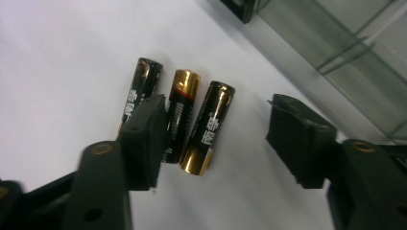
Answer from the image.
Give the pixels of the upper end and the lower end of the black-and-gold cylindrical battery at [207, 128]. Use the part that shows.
[224, 84] and [189, 173]
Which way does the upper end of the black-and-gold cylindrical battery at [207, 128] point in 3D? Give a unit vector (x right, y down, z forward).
(0.36, -0.93, -0.03)
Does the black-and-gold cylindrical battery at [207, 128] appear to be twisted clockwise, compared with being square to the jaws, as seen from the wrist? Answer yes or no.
Yes.
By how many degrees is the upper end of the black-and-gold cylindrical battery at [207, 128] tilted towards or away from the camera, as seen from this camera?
Towards by 5 degrees.
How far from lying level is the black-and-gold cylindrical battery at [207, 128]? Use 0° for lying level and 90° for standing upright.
1 degree.
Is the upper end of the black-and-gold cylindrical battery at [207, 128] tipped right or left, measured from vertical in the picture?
Right.
